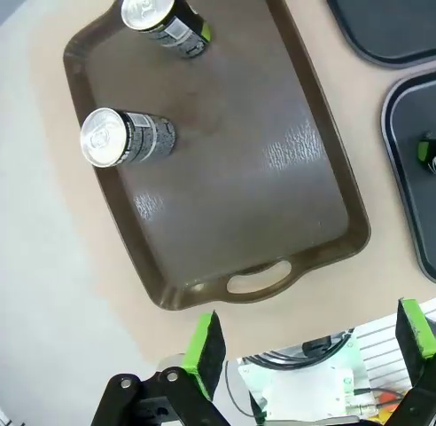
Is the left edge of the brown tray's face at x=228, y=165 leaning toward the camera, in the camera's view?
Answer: Nope.
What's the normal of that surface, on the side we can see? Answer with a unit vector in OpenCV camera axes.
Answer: [-0.26, 0.22, -0.94]
